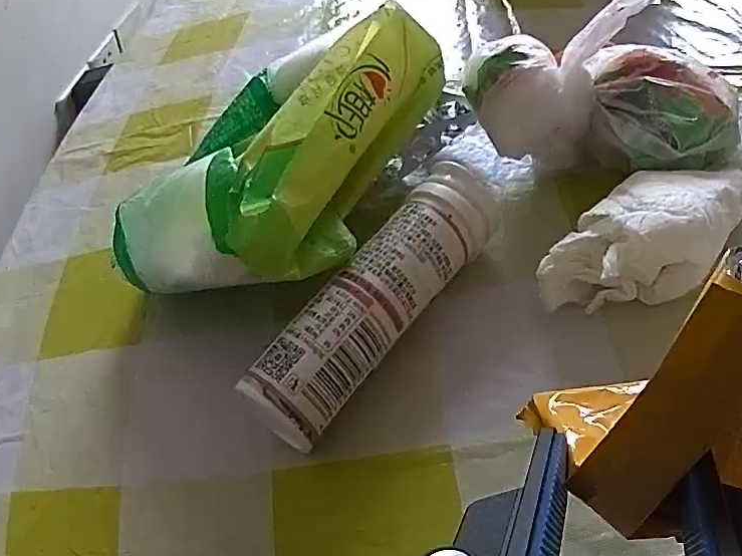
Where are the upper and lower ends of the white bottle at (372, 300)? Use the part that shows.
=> (485, 179) and (267, 426)
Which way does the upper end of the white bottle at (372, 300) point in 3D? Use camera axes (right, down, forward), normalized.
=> x=0.62, y=-0.66, z=0.42
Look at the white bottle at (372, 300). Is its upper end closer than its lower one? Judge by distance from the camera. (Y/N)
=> N
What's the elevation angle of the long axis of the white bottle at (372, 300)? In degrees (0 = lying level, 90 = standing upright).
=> 0 degrees
